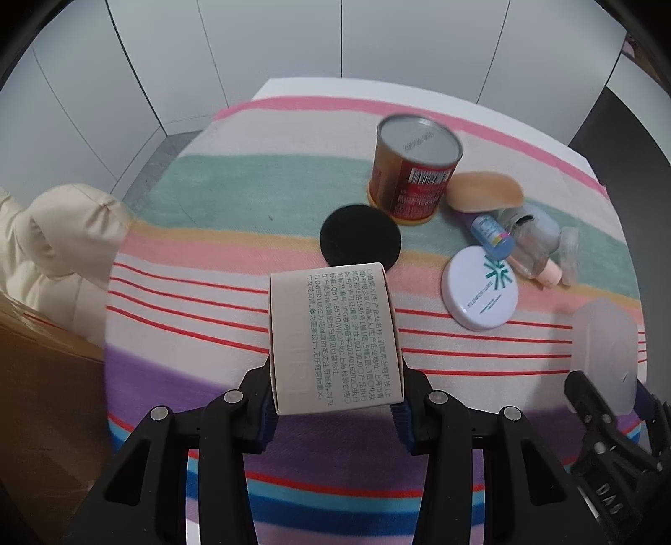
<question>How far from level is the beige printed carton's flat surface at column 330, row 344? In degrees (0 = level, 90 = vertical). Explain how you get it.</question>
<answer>Normal (right, down, forward): (-0.01, -0.39, -0.92)
Up: (-0.01, -0.39, -0.92)
Result: 0°</answer>
